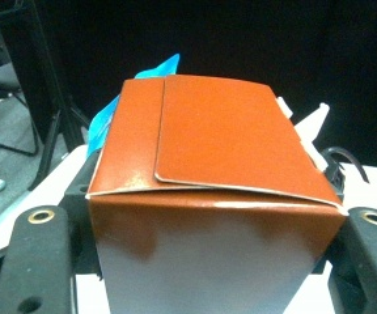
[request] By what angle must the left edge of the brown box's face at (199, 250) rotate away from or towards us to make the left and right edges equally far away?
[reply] turn it 5 deg away from us
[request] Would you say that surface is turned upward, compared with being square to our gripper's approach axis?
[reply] no
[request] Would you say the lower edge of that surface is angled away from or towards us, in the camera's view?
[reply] away
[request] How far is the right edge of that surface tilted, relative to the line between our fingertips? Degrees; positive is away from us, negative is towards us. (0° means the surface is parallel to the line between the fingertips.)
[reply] -2
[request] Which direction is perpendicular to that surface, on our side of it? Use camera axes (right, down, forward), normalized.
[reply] x=0.04, y=0.58, z=-0.81
